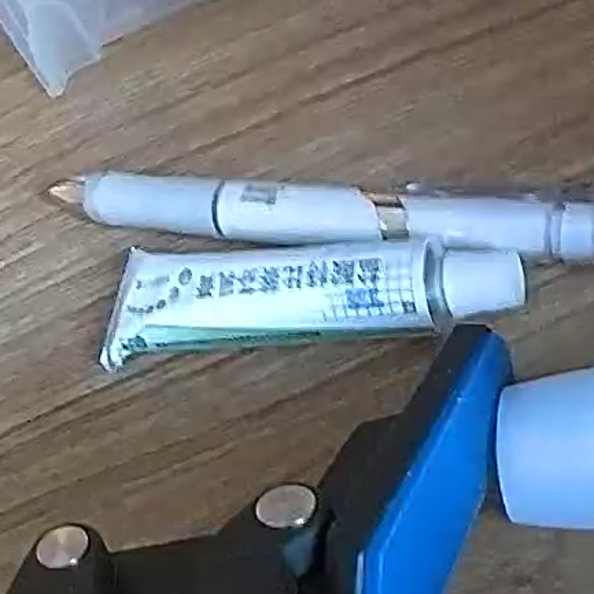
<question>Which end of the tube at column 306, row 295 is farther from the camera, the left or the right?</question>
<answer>the left end</answer>
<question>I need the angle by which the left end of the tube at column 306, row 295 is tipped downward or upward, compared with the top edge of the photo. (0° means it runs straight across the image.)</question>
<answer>downward by 5°</answer>
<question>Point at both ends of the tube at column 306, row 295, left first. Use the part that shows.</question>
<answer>column 93, row 309 and column 523, row 275</answer>
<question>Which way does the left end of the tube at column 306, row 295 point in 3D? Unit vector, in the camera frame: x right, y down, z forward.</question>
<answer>[-0.88, 0.09, 0.46]</answer>
